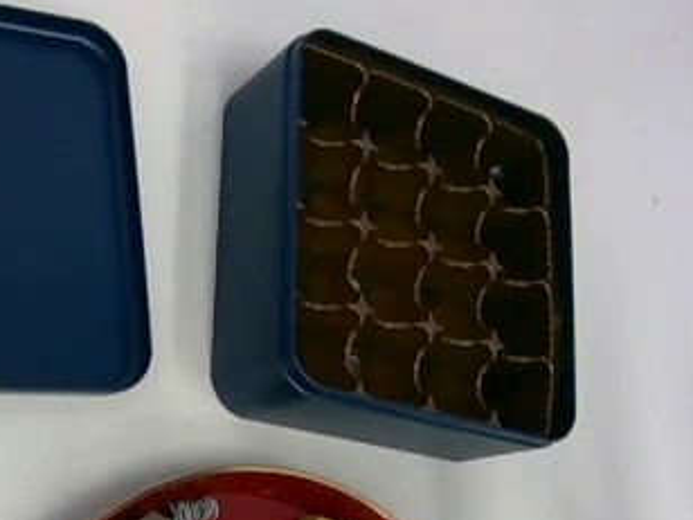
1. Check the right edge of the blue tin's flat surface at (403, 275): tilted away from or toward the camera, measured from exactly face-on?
Away from the camera.
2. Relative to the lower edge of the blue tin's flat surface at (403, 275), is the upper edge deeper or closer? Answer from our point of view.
Deeper.
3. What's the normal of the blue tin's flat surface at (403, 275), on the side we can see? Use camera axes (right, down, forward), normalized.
(0.64, -0.31, -0.70)
